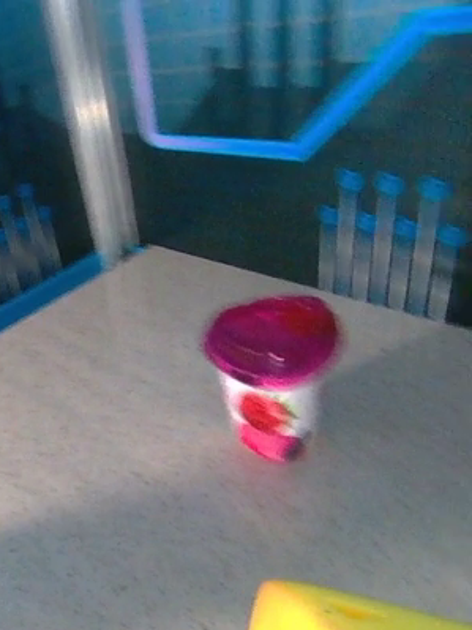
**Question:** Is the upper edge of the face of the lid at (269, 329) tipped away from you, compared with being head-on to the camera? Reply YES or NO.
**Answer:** YES

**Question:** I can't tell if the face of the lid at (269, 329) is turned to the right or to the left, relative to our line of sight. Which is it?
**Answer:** left

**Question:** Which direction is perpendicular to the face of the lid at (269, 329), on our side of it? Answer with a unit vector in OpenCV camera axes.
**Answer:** [-0.13, -0.80, -0.59]

